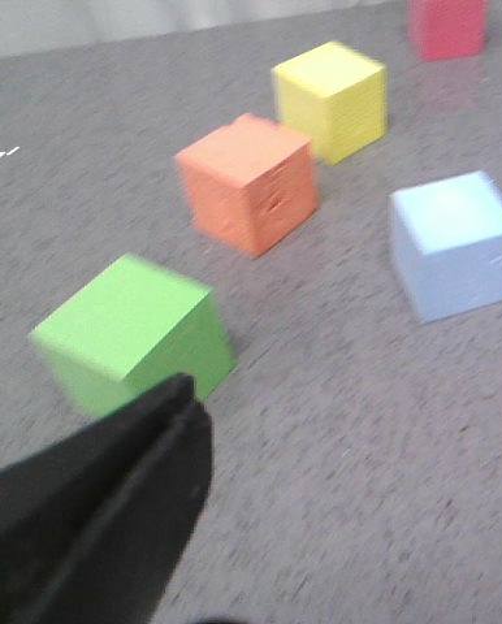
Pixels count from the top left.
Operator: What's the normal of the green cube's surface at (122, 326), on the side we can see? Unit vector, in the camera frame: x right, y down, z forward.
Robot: (-0.20, -0.65, -0.73)
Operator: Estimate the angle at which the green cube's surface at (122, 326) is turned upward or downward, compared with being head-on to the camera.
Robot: Upward by 42 degrees
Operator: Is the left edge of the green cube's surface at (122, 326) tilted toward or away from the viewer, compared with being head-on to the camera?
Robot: Away from the viewer
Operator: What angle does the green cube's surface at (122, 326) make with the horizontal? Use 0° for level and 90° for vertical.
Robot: 1 degree
